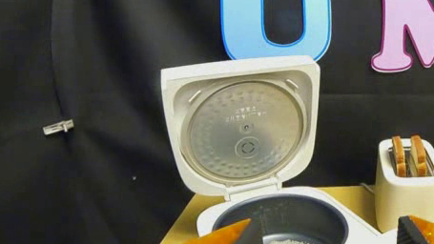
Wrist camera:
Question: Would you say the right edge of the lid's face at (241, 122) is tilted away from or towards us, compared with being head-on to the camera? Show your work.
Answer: Normal (right, down, forward): (0.23, 0.48, -0.84)
Result: away from us

